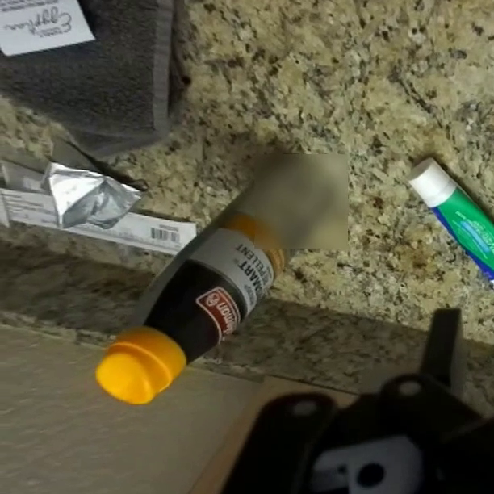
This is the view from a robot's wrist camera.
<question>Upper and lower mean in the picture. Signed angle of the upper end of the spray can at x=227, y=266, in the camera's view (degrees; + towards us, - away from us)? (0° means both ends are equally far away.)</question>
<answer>-41</answer>
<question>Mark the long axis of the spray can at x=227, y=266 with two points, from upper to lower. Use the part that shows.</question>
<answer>x=325, y=153 and x=113, y=396</answer>
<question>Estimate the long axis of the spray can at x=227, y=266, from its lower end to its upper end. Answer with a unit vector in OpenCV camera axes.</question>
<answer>x=0.47, y=-0.60, z=0.65</answer>
